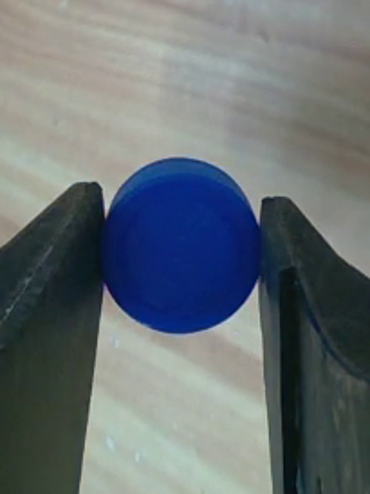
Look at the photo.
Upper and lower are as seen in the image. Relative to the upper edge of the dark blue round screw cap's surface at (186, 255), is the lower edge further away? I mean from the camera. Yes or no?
yes
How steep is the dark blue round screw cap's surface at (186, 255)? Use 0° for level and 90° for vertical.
38°
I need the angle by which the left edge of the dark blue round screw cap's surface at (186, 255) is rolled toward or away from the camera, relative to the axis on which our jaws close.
0°
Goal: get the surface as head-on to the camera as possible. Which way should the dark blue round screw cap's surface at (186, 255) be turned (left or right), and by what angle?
turn it right by 3°
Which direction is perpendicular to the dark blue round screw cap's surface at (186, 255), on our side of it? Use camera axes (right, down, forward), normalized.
x=-0.05, y=0.23, z=-0.97
